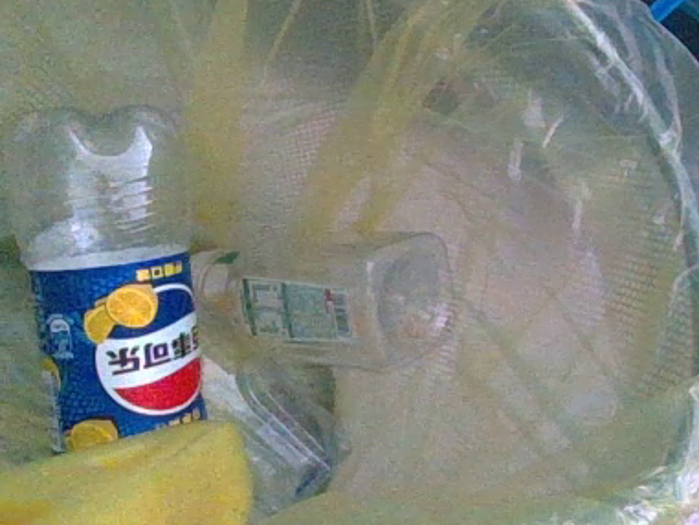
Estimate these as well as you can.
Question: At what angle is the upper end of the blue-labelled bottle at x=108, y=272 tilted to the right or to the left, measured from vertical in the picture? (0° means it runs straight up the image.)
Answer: left by 8°

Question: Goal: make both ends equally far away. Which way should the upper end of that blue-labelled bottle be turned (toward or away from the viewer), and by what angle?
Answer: turn it away from the viewer by 4°

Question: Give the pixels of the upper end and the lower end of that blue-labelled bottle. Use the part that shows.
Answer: x=84, y=108 and x=132, y=435

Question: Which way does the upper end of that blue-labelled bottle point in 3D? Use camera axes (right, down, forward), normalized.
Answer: [-0.13, -0.99, -0.10]

